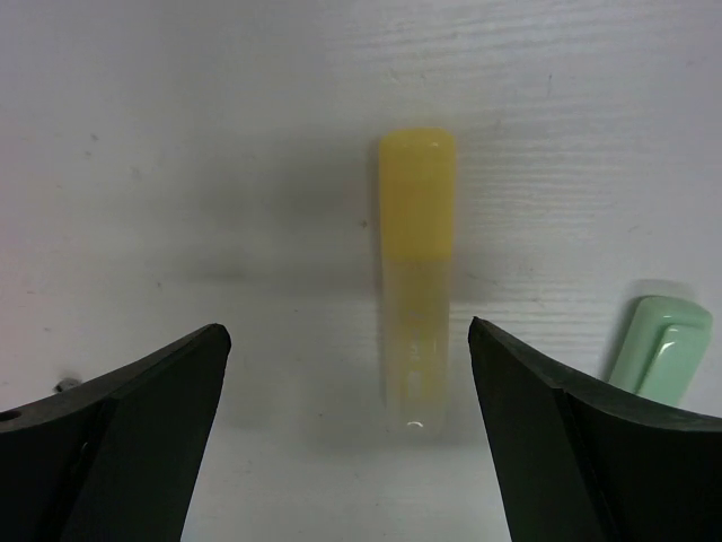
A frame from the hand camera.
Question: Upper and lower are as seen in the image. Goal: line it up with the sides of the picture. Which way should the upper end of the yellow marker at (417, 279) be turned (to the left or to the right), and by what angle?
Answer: turn it 1 degree to the left

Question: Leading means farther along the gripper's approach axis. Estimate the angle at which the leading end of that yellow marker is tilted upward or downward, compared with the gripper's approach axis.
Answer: 64 degrees upward

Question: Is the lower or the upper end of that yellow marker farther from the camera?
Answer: the lower end

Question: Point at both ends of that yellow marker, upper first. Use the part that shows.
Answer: (420, 128) and (413, 430)

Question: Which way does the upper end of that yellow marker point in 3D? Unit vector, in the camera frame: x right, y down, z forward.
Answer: [-0.03, -0.92, -0.40]

